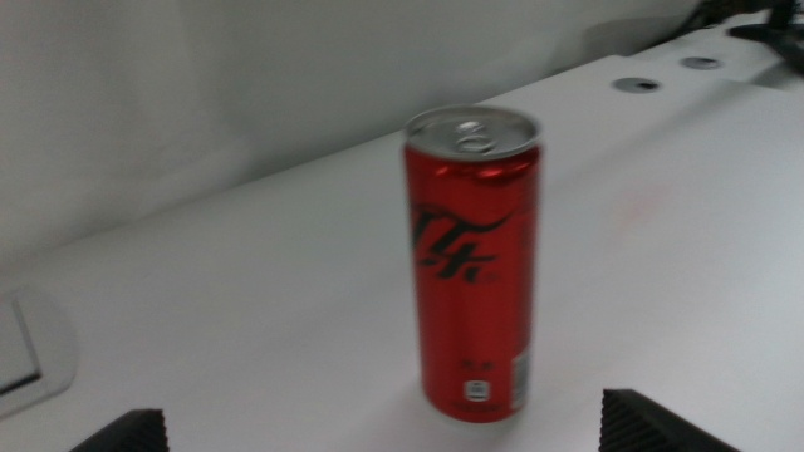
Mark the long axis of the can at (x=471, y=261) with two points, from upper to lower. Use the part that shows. (x=471, y=105) and (x=472, y=421)
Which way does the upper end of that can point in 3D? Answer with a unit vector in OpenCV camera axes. x=-0.07, y=-0.83, z=-0.55
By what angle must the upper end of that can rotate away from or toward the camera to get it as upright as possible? Turn it toward the camera by 1°.
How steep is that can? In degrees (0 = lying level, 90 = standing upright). 88°.
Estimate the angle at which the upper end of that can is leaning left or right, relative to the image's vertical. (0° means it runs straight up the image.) 0°.
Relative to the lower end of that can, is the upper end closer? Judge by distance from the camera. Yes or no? Yes.
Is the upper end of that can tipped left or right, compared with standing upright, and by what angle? Right by 2°.
